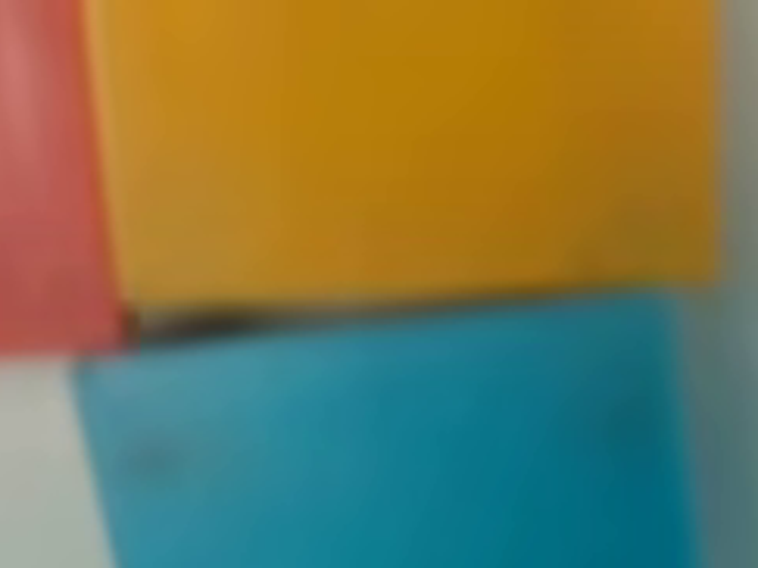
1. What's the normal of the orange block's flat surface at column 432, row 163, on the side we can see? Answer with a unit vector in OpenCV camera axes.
x=0.04, y=0.06, z=-1.00
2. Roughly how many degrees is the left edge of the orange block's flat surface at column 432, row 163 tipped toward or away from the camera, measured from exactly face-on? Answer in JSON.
{"direction": "toward", "degrees": 4}
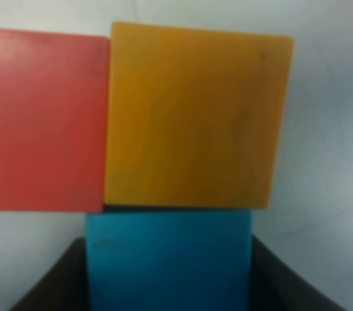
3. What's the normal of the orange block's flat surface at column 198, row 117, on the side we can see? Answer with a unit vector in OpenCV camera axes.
x=0.13, y=0.18, z=-0.97
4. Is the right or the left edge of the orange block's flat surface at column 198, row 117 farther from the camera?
the right edge
